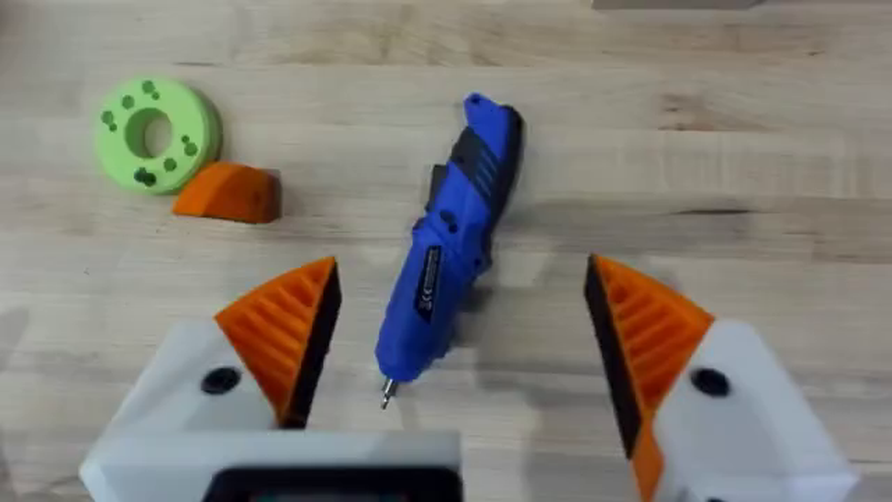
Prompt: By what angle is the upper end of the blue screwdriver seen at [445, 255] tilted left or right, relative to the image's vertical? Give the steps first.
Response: Ends: upper [506, 105]; lower [382, 407]
Result: 22° right

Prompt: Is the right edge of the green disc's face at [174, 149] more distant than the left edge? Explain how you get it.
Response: Normal (right, down, forward): (-0.08, 0.00, -1.00)
Result: no

